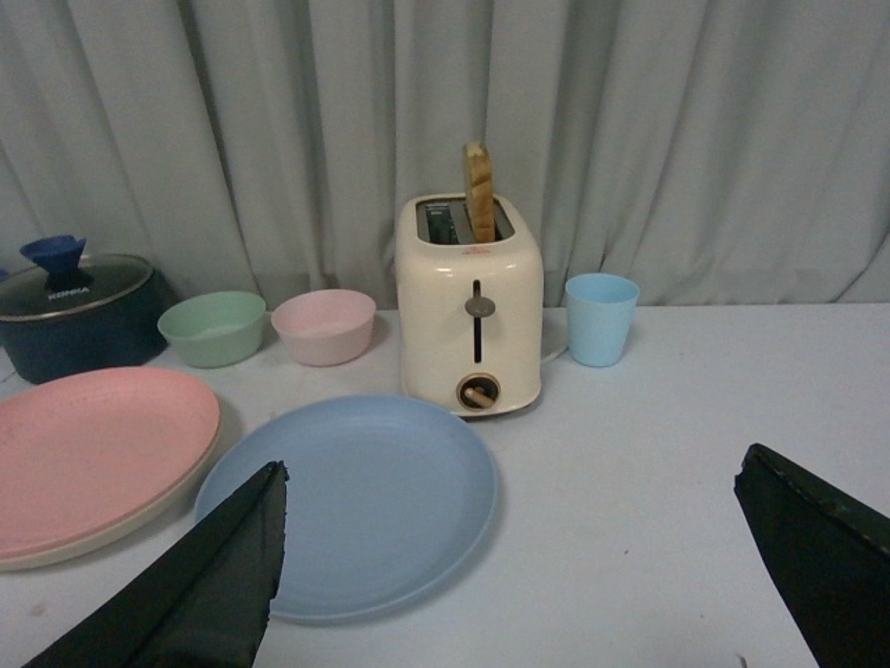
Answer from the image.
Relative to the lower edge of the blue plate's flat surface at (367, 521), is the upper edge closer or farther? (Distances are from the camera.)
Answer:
Farther.
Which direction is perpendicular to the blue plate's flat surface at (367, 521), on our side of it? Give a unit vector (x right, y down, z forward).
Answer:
(-0.04, -0.87, -0.50)
